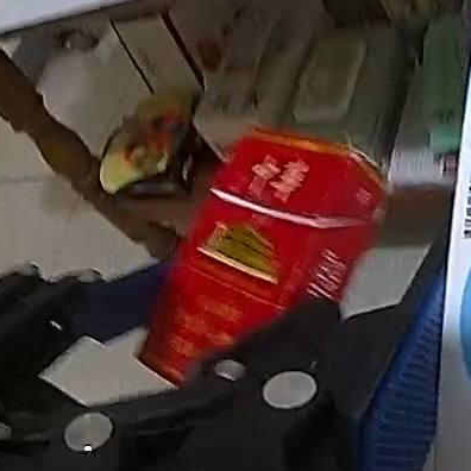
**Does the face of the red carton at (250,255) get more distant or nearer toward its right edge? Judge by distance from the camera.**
Nearer.

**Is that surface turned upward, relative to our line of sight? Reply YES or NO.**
YES

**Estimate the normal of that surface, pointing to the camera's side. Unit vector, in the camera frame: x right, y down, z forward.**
(-0.63, -0.41, -0.66)

